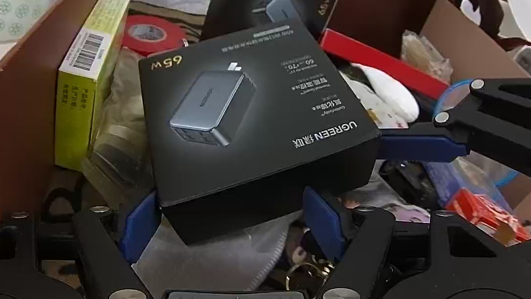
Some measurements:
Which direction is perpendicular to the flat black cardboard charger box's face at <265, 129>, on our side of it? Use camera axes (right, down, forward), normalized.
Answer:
(0.00, -0.55, -0.84)
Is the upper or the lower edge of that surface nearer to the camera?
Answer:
the lower edge
